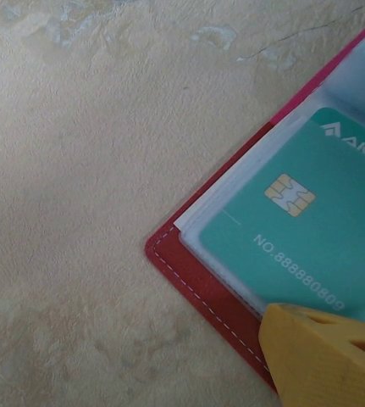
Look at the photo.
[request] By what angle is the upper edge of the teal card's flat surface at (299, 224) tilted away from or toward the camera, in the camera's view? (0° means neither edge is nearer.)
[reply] 8° away
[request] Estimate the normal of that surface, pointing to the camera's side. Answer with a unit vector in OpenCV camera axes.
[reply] x=-0.04, y=-0.18, z=-0.98
